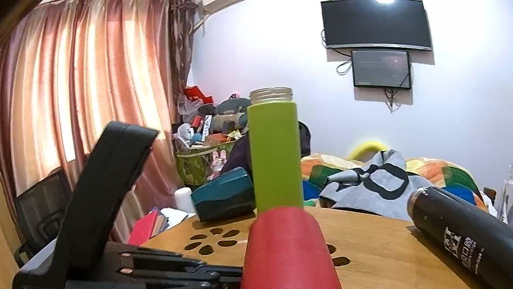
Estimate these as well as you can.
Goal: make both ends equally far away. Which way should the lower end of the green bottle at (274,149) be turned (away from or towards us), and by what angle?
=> turn it 5 degrees towards us
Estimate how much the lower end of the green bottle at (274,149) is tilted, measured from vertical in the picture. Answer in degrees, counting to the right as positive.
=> 3
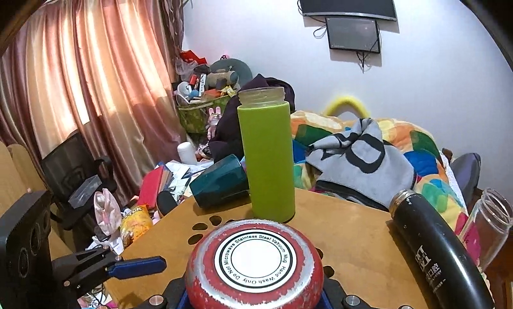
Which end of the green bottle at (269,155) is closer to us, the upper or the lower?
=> the upper end
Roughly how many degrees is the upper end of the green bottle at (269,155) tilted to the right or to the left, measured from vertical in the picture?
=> 5 degrees to the left
